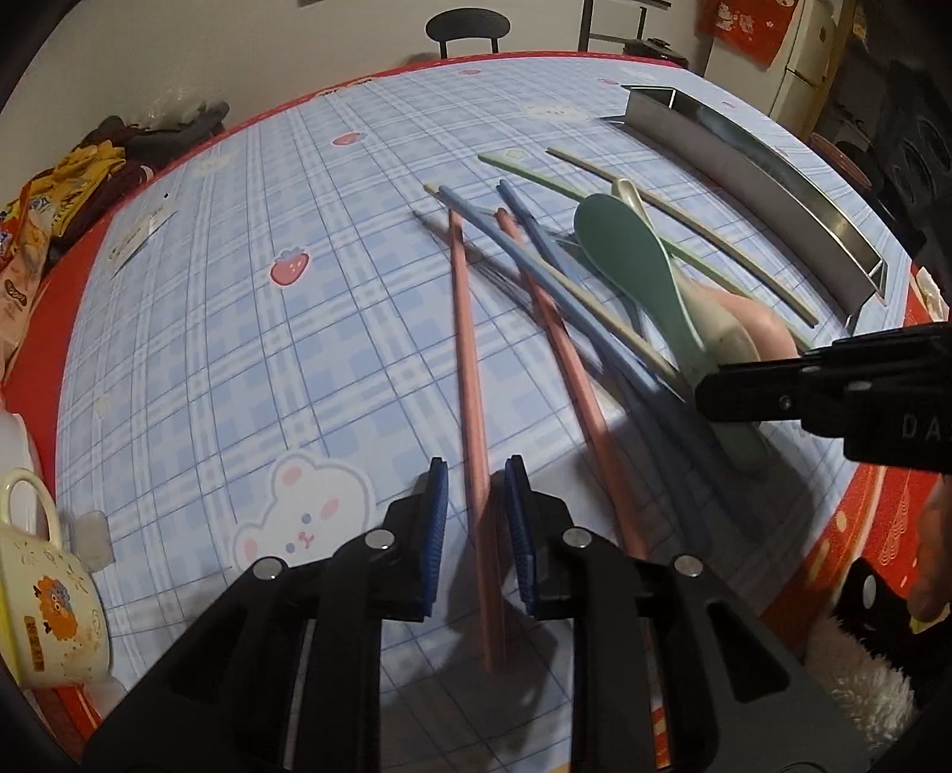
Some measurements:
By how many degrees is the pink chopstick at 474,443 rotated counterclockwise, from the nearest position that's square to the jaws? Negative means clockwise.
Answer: 7
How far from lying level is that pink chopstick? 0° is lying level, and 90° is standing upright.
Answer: 0°
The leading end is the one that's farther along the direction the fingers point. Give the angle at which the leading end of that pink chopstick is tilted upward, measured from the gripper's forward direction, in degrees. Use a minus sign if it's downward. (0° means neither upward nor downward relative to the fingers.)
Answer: 48
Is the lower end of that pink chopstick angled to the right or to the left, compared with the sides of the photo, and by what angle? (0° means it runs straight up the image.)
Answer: right by 5°
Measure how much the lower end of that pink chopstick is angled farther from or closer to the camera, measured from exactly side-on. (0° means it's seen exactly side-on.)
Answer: closer by 26°
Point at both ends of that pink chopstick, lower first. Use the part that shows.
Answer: 497,671 and 453,211
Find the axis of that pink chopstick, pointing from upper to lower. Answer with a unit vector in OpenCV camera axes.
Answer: x=0.09, y=0.90, z=-0.43
